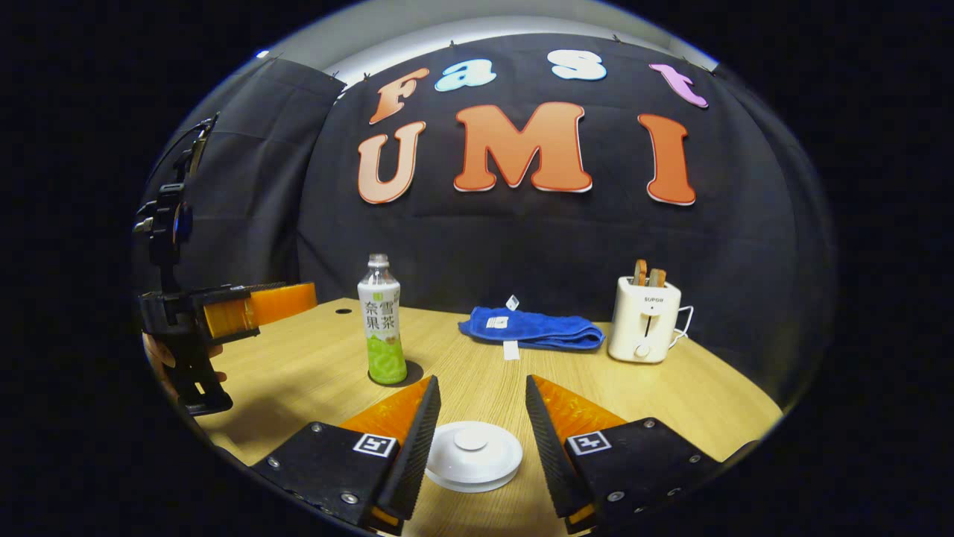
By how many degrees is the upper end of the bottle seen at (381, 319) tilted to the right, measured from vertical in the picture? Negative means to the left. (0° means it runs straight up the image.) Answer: -4
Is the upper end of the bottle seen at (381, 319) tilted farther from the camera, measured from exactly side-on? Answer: No
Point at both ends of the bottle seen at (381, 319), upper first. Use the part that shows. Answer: (379, 253) and (388, 385)
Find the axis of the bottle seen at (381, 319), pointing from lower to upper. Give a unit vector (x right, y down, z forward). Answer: x=0.07, y=-0.99, z=-0.13
